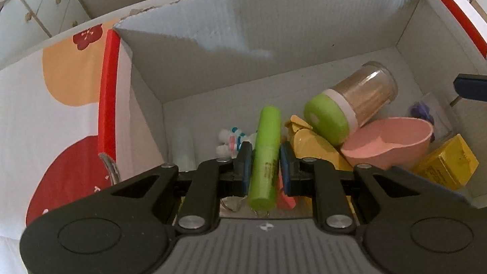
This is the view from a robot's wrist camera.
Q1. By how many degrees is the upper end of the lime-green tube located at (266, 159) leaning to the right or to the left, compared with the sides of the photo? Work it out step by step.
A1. Ends: upper (271, 105); lower (261, 212)
Result: to the right by 5°

